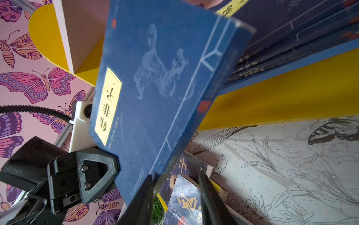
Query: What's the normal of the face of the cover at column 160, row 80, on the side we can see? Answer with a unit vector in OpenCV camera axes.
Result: (-0.64, 0.17, -0.75)
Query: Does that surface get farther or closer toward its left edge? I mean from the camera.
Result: Farther.
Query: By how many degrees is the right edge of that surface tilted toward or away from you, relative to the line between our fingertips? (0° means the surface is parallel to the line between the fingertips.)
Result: Toward me by 42°.
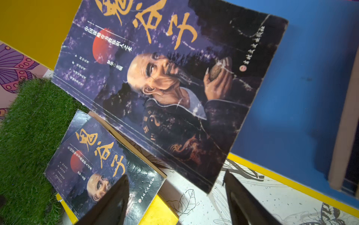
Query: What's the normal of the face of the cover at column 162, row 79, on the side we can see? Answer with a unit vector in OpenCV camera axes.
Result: (-0.22, -0.13, -0.97)
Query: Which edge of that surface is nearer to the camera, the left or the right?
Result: The right edge.
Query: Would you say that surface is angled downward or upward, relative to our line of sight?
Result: Upward.
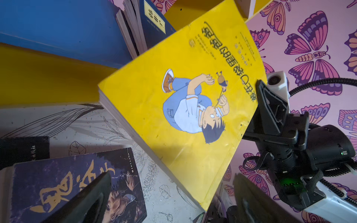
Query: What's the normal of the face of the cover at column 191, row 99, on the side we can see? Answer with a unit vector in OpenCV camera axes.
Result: (0.49, -0.09, -0.87)
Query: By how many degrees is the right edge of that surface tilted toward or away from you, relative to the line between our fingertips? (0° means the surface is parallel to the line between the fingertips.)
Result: Away from me by 26°.
